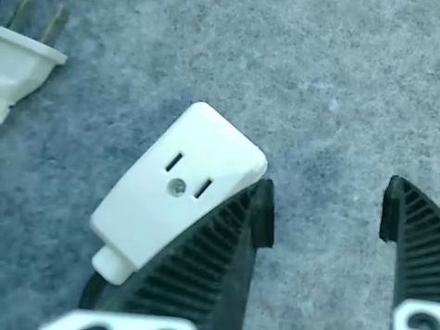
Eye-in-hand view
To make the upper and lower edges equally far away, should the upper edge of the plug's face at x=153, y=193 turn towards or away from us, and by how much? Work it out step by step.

Normal (right, down, forward): [-0.21, -0.06, -0.98]
Result: 0 deg

